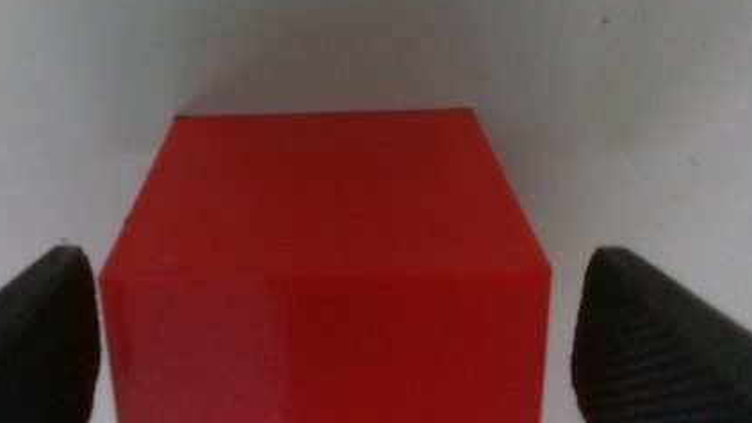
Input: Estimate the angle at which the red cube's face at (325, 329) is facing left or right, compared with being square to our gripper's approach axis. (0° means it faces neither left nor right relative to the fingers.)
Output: 1° right
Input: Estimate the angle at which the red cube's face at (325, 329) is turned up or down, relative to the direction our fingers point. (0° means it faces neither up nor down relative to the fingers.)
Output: 3° up
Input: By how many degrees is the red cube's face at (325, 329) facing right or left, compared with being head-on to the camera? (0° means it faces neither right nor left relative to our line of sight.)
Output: 4° right
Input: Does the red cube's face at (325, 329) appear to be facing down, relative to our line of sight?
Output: yes
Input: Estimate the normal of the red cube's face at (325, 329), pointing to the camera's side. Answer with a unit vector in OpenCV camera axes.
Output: [0.11, 0.43, -0.90]
